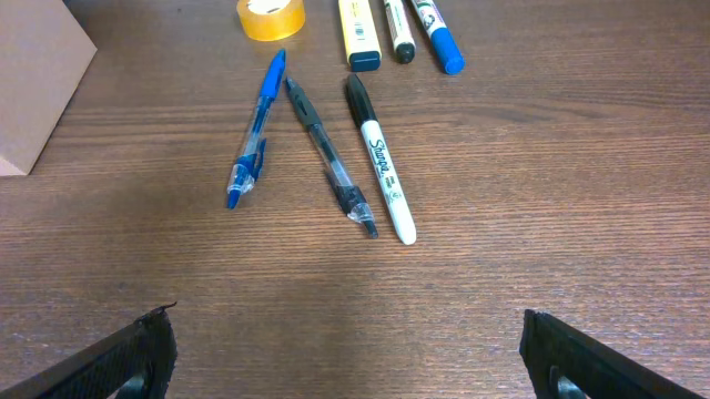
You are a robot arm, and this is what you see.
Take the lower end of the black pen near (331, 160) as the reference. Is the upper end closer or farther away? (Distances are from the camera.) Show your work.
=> Ends: upper (288, 76); lower (372, 240)
Axis, lower to upper (right, down, forward): (-0.41, -0.78, 0.48)
Result: Farther away
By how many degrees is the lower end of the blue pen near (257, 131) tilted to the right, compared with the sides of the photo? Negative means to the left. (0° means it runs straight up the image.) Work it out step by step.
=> Ends: lower (235, 210); upper (280, 48)
Result: -16
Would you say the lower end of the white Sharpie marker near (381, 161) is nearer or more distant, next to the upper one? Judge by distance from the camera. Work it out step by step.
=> Ends: lower (411, 244); upper (349, 75)
Axis, upper to lower (right, down, forward): (0.25, 0.84, -0.49)
Result: Nearer
